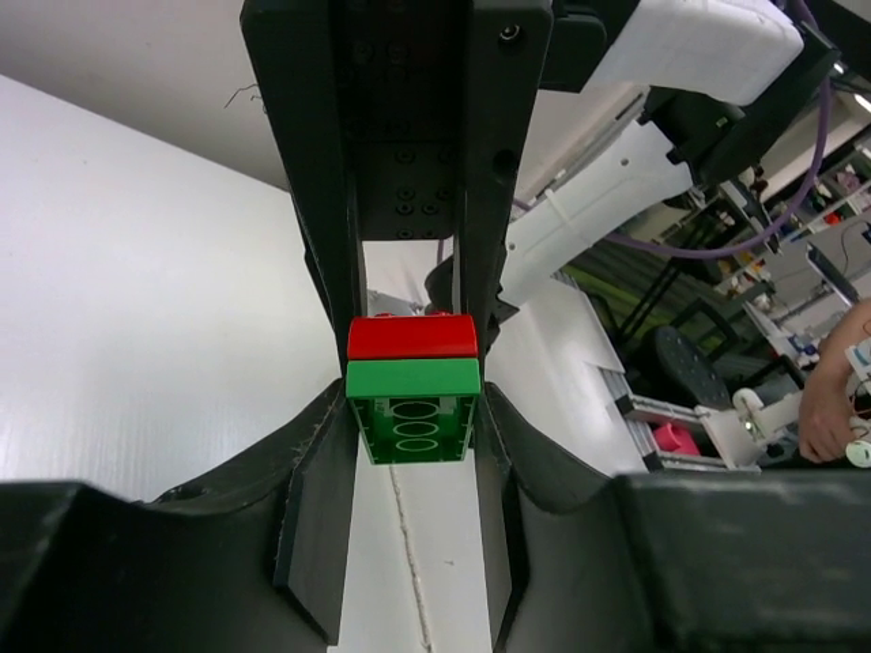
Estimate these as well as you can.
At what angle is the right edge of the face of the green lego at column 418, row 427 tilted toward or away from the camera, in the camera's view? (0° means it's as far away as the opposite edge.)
4° away from the camera
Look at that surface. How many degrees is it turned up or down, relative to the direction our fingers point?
5° down
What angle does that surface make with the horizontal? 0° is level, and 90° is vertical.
83°
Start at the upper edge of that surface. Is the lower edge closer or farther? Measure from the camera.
Farther
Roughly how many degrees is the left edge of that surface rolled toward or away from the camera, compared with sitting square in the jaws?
2° toward the camera
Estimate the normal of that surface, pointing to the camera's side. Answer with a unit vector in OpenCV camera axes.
[0.04, 0.81, -0.58]
